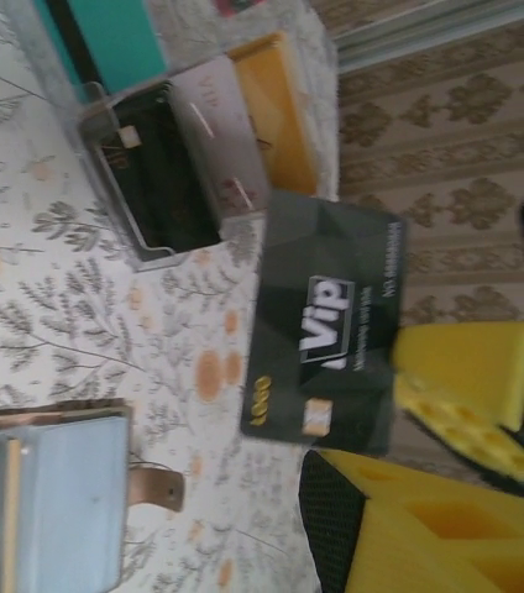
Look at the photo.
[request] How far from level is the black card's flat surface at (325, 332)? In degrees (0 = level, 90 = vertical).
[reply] 45 deg
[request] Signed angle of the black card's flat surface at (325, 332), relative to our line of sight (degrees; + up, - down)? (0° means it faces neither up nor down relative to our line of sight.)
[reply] 3
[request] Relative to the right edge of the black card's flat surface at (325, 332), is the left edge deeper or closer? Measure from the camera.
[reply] closer
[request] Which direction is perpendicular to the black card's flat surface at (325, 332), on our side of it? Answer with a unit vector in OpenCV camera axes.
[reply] [0.37, -0.11, -0.92]
